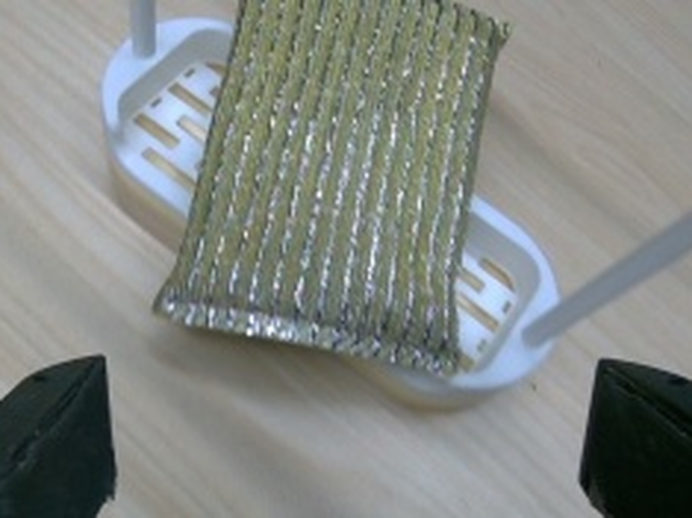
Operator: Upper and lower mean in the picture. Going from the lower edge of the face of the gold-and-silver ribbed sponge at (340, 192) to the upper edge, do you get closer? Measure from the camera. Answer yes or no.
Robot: no
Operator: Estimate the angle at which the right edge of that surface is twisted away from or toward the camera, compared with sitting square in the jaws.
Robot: 5° away from the camera
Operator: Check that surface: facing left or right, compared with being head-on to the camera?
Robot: right
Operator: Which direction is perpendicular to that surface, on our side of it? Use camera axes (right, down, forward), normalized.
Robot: (0.18, -0.33, -0.93)
